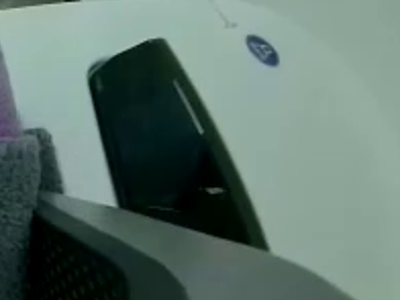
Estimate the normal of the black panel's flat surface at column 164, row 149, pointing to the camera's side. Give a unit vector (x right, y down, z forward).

x=0.08, y=-0.15, z=-0.98

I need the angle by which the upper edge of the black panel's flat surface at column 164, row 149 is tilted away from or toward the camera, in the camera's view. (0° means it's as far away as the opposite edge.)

9° away from the camera.

